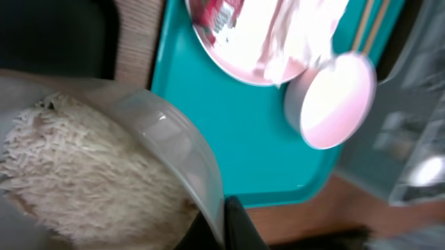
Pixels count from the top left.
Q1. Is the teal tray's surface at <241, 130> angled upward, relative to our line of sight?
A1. no

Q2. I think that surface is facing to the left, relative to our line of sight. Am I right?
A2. no

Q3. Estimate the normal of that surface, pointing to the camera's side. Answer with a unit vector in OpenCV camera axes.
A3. x=0.41, y=0.35, z=-0.84

